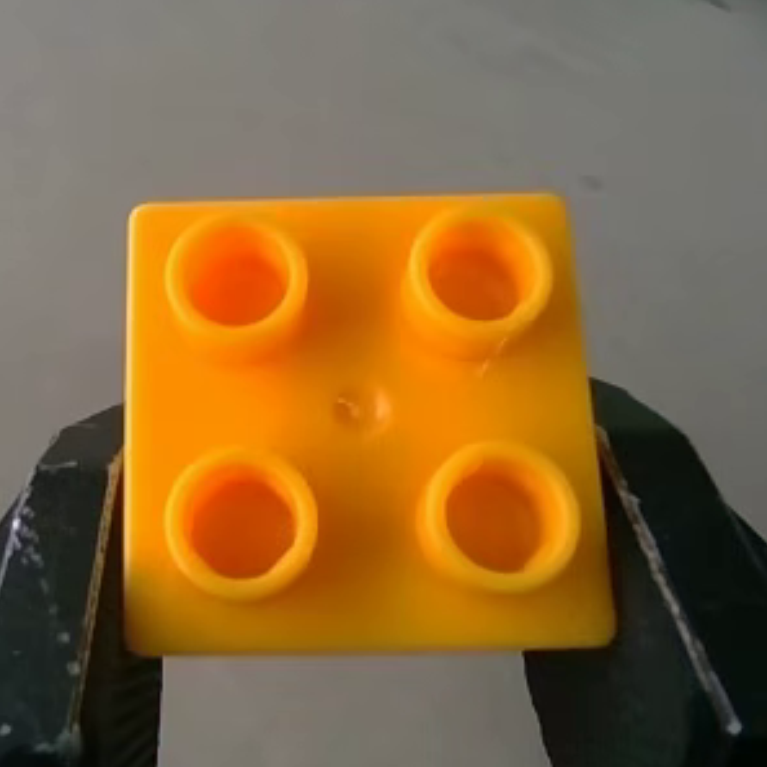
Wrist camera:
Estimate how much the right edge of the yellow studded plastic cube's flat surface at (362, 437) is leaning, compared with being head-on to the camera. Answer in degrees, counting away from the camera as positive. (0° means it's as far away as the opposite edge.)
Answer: 5
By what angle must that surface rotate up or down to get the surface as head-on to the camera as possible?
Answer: Turn it 12° down
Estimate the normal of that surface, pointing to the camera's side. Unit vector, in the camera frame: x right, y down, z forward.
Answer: [0.11, -0.26, -0.96]
